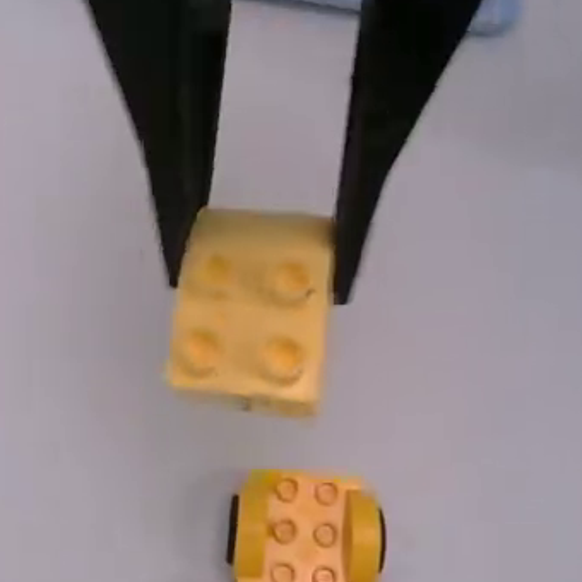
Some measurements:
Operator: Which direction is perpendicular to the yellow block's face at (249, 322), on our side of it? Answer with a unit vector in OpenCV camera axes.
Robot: x=-0.03, y=-0.37, z=-0.93
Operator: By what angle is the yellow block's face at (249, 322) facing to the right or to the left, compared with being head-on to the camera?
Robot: Left by 5°
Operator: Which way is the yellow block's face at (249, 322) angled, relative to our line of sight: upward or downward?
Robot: Up
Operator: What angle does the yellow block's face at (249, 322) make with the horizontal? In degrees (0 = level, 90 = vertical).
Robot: 10°
